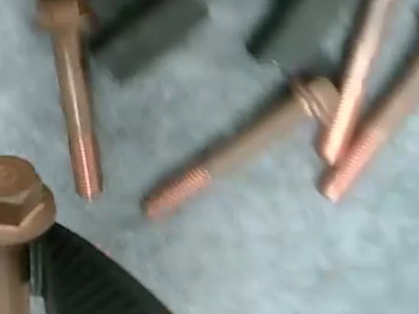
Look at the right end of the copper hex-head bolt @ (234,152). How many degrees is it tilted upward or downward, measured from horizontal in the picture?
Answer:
upward by 34°
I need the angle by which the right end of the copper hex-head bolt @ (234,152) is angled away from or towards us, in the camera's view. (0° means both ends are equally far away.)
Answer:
towards us by 3°
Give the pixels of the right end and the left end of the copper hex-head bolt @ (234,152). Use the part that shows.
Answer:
(333,85) and (144,212)
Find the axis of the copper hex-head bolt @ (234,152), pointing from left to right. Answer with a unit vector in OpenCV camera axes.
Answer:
x=0.81, y=-0.59, z=-0.09
